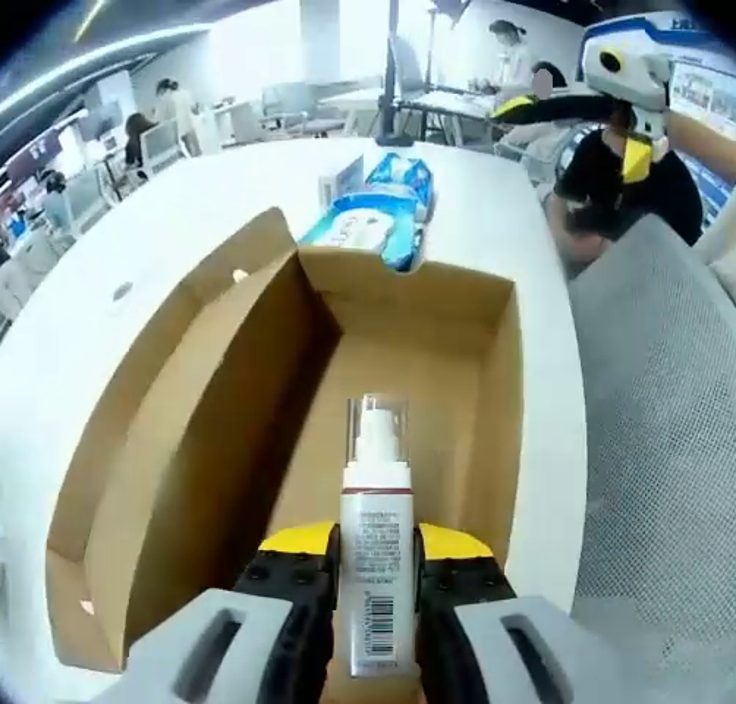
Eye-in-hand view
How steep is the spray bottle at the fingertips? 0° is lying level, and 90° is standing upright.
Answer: 2°.
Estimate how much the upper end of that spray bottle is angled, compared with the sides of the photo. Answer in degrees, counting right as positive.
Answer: -1
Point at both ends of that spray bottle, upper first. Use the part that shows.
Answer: 374,395 and 380,678
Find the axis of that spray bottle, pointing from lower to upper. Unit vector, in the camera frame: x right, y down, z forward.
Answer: x=0.00, y=-0.82, z=0.57
